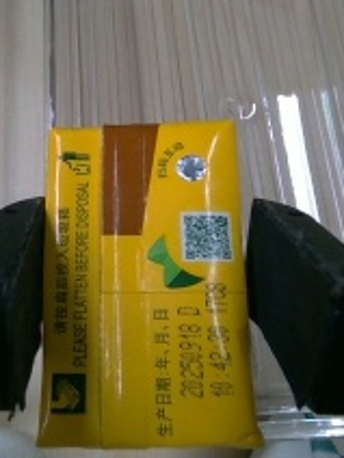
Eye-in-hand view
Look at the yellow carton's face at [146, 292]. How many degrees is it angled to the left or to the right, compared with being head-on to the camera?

0 degrees

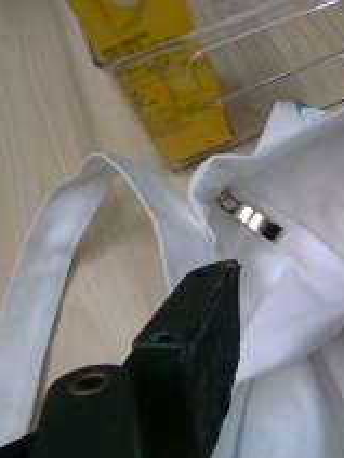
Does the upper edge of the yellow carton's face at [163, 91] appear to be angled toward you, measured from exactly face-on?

yes

